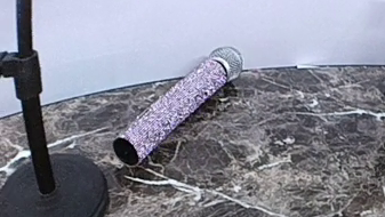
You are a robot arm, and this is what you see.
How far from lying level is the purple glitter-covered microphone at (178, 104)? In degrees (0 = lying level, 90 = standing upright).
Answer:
3 degrees
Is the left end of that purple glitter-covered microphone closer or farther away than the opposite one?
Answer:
closer
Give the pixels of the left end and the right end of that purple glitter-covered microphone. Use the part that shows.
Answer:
(119, 158) and (240, 53)
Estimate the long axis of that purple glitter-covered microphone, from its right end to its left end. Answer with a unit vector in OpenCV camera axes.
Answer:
x=-0.53, y=0.48, z=-0.70
